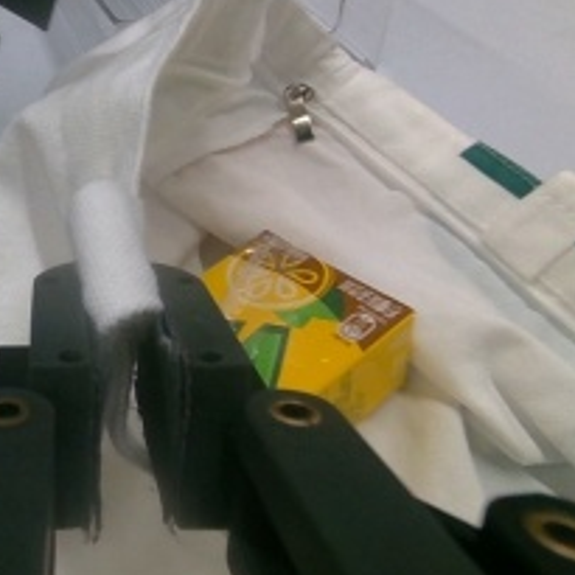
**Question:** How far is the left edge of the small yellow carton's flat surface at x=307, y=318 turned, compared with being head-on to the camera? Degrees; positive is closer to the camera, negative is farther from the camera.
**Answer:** 7

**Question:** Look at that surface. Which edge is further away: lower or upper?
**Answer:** upper

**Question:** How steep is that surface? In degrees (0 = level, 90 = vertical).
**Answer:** 3 degrees

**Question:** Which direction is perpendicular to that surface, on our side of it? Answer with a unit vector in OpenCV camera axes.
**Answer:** (0.07, -0.66, -0.75)

